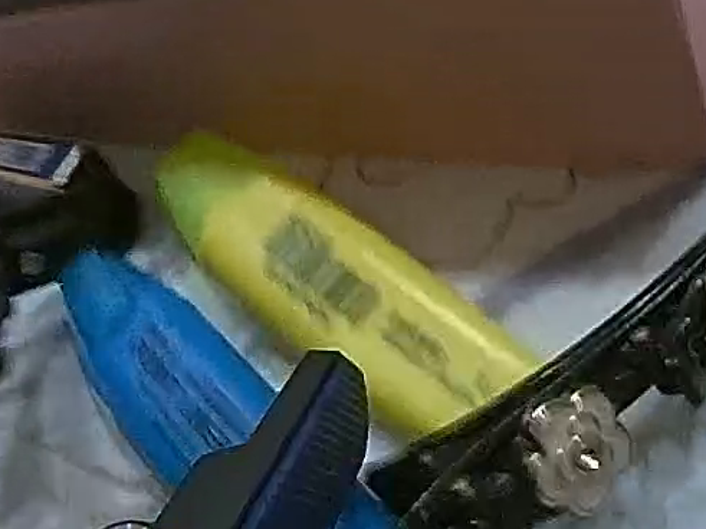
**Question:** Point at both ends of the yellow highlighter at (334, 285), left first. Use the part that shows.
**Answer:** (166, 153) and (510, 408)

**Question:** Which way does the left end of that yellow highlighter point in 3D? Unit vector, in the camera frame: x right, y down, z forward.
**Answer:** [-0.62, -0.42, 0.66]

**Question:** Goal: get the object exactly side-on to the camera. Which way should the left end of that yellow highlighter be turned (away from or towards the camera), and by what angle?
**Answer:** turn it towards the camera by 45 degrees

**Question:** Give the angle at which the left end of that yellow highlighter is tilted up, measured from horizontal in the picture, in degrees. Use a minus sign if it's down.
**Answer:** 37

